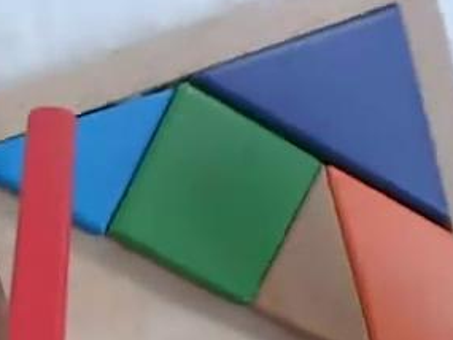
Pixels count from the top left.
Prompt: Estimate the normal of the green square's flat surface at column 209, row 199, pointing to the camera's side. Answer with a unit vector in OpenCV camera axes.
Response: x=0.30, y=-0.03, z=-0.95

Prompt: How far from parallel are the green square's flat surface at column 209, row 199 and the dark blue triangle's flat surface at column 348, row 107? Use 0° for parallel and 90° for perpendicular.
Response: 5°

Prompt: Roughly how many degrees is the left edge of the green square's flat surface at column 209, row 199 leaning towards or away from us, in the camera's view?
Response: 16° towards

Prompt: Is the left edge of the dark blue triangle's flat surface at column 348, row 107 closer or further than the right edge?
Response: closer

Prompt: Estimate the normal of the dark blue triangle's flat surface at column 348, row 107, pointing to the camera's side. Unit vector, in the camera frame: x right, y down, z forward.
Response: x=0.27, y=0.04, z=-0.96

